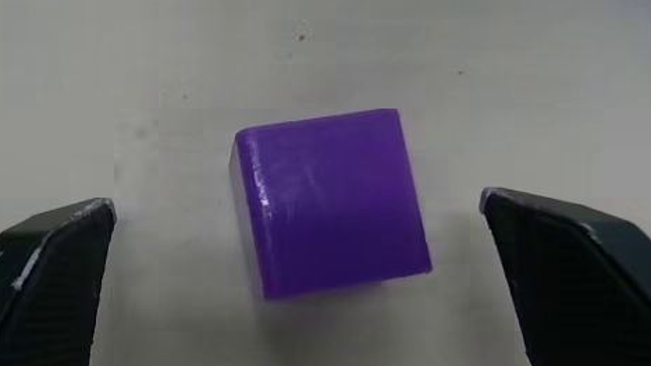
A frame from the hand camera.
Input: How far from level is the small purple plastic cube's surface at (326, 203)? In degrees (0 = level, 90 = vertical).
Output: 3°.
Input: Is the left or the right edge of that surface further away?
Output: The right edge.
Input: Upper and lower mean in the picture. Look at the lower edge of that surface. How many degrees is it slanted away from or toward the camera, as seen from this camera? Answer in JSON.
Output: {"direction": "toward", "degrees": 10}
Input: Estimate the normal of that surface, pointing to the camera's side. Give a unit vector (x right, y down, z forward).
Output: x=0.16, y=-0.21, z=-0.97
